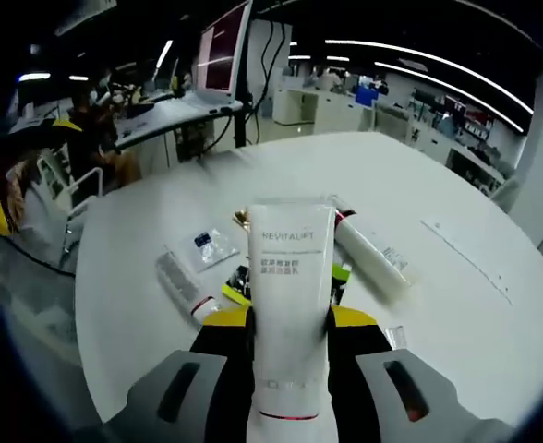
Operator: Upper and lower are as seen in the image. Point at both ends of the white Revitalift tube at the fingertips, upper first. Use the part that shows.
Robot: (295,199) and (288,423)
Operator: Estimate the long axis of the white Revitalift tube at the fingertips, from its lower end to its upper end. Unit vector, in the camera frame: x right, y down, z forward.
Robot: [0.04, -0.99, 0.11]
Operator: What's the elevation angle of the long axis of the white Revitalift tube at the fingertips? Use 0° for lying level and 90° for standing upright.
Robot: 42°
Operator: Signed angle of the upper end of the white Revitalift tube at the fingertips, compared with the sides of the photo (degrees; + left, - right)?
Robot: -2
